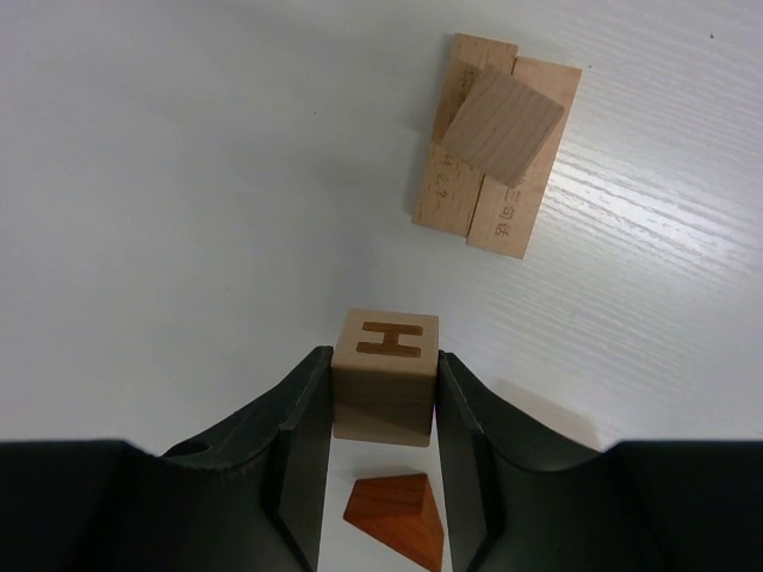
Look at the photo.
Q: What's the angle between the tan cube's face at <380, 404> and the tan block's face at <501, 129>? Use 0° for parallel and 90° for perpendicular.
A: 12 deg.
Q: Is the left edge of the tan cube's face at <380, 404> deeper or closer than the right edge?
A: Deeper.
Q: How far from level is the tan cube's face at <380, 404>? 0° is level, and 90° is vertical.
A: 11 deg.
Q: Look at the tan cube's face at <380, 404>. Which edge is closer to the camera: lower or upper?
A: Upper.
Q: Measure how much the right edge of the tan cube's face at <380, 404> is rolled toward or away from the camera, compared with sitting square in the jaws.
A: 7 deg toward.
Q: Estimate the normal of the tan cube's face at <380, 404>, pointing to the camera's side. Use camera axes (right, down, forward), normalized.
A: x=-0.12, y=0.47, z=-0.87
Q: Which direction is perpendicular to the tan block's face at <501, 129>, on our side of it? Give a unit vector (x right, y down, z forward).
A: x=-0.22, y=0.29, z=-0.93
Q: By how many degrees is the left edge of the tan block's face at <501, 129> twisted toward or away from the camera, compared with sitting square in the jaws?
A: 12 deg away.
